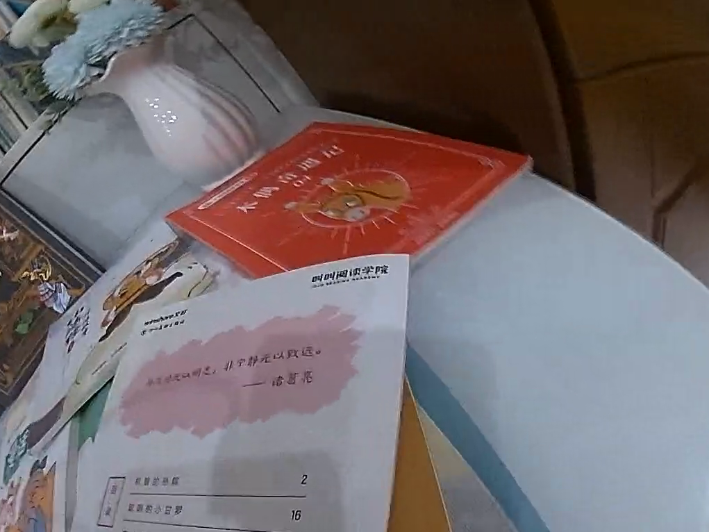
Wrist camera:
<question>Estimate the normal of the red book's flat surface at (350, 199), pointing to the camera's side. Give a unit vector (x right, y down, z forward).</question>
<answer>x=-0.34, y=-0.72, z=-0.61</answer>
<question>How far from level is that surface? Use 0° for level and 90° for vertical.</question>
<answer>1°.</answer>
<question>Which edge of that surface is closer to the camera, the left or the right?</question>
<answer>The right edge.</answer>
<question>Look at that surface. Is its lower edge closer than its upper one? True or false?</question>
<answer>True.</answer>
